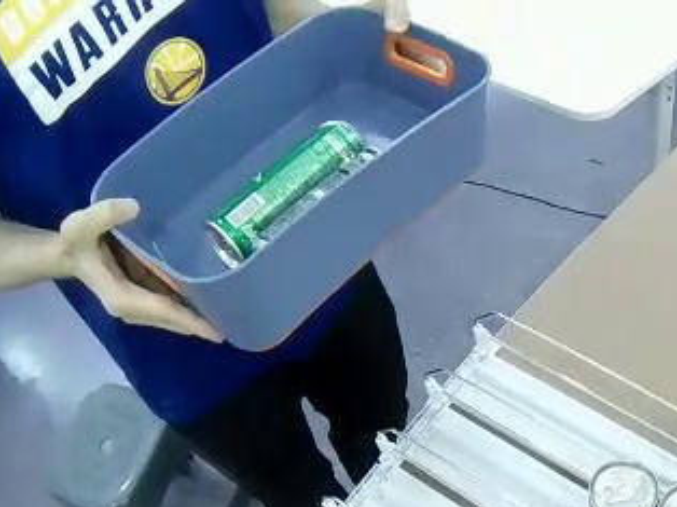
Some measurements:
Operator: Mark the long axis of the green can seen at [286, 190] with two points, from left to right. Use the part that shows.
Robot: [217, 252] and [357, 131]
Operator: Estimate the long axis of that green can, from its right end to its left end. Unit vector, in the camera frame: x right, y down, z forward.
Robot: (-0.72, 0.65, -0.24)
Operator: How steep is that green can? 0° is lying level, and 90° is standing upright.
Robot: 4 degrees
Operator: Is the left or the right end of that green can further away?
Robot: right
